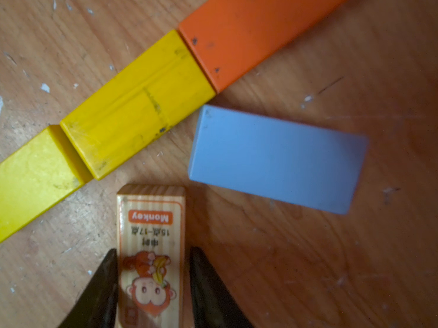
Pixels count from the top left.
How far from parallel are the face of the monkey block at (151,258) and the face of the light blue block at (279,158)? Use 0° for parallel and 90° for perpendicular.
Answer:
3°.
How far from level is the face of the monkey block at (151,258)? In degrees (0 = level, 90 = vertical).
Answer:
3°.
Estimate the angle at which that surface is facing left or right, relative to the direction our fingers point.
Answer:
Left by 5°.
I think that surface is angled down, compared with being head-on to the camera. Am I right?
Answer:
Yes.
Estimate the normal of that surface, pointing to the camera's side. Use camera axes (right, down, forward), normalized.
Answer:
x=0.21, y=0.13, z=-0.97
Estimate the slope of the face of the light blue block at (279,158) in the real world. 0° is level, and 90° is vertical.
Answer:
1°.
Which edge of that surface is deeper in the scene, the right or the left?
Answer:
The right edge.
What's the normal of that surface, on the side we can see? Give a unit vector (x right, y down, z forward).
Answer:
x=0.18, y=0.18, z=-0.97
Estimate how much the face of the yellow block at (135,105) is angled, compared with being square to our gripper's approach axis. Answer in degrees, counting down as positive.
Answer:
-19
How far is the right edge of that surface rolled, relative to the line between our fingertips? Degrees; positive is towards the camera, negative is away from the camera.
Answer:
5
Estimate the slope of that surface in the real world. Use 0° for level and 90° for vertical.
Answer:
2°.
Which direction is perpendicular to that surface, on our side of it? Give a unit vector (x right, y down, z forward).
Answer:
x=0.22, y=0.21, z=-0.95
